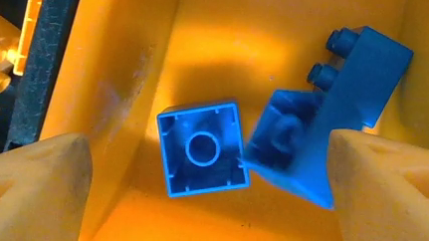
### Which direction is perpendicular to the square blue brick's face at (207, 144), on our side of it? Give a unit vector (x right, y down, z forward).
[-0.10, 0.18, -0.98]

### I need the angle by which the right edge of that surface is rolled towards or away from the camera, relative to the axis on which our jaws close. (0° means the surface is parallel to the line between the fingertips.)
Towards by 7°

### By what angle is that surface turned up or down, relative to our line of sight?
Down by 13°

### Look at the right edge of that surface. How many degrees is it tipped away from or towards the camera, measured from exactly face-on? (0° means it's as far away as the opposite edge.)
Towards by 7°

